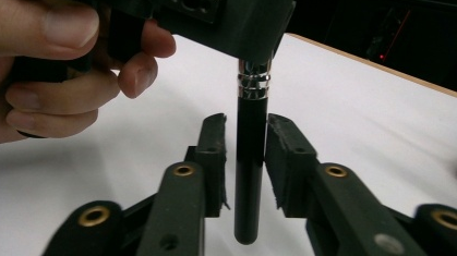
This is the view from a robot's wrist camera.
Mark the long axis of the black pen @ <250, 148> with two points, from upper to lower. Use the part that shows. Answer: <254, 60> and <246, 243>
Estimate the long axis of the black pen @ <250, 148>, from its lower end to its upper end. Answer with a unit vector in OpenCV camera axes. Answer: (0.02, -0.97, -0.26)
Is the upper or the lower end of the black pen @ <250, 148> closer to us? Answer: the upper end
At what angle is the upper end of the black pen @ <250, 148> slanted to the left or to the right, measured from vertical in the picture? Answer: to the right by 3 deg
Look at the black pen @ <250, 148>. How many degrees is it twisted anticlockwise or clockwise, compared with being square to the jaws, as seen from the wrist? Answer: clockwise by 1 deg
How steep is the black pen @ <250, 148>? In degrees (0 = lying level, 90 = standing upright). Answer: 68 deg
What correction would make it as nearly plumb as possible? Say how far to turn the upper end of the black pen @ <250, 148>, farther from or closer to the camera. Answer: turn it closer to the camera by 20 deg
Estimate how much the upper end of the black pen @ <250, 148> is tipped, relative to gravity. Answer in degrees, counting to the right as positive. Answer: -9
